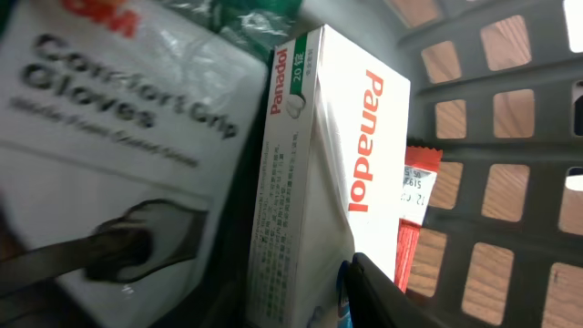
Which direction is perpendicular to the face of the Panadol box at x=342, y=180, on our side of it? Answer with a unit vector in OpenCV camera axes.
x=0.63, y=0.01, z=-0.78
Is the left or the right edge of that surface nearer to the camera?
The left edge.
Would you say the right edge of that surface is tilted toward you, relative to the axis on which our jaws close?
No.
